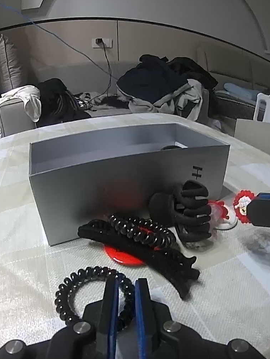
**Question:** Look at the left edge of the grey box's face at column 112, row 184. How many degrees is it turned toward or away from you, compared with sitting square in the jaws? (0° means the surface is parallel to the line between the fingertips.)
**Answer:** 22° toward me.

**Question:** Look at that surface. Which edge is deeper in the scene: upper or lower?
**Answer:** The lower edge.

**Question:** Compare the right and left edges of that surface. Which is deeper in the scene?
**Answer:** The right edge.

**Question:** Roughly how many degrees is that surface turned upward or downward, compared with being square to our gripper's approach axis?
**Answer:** 23° downward.

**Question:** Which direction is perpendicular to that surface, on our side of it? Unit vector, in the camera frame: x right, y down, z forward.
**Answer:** [0.42, 0.39, -0.82]

